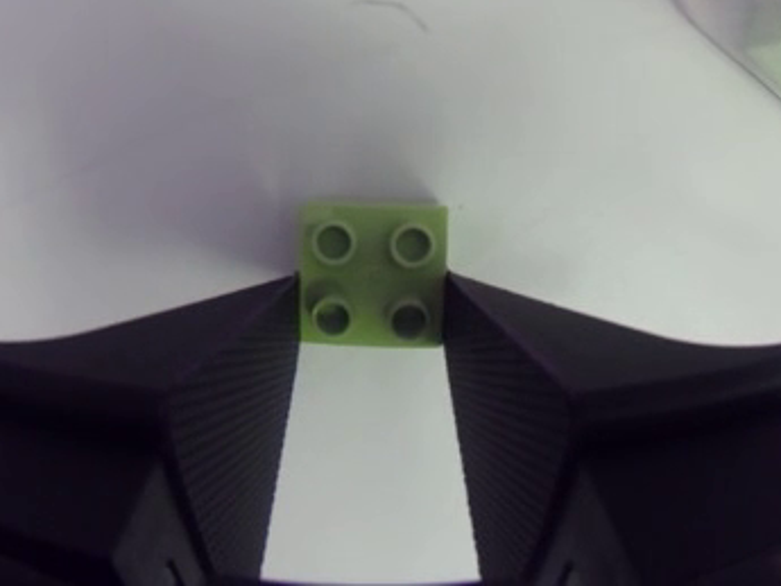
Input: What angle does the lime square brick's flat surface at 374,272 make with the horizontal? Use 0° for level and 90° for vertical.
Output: 2°
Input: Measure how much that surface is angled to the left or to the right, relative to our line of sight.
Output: left by 4°
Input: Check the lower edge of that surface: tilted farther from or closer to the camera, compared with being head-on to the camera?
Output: farther
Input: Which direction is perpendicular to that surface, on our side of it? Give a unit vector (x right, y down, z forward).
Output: x=-0.04, y=0.24, z=-0.97
